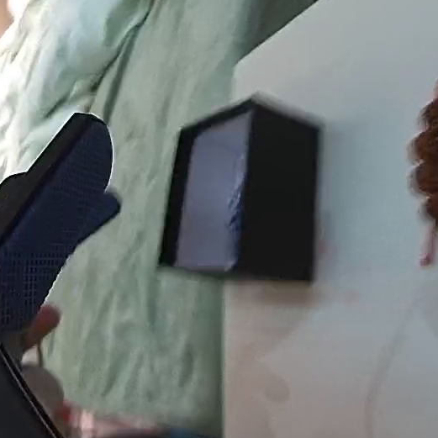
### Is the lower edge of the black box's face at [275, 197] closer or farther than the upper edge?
Closer.

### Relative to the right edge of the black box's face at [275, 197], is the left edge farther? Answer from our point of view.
No.

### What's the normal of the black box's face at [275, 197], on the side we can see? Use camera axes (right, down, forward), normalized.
x=0.52, y=-0.09, z=-0.85

